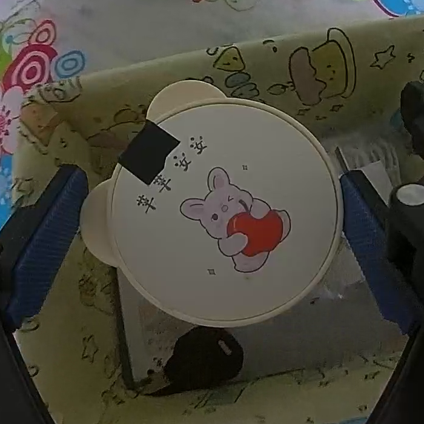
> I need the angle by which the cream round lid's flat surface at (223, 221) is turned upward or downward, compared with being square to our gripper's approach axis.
upward by 42 degrees
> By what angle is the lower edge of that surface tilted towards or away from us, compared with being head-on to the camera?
towards us by 4 degrees
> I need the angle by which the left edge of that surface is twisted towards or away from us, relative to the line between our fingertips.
away from us by 2 degrees
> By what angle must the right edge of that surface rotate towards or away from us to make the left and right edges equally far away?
turn it towards us by 1 degree
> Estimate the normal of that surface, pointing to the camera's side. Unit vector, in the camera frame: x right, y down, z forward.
[-0.01, -0.09, -1.00]
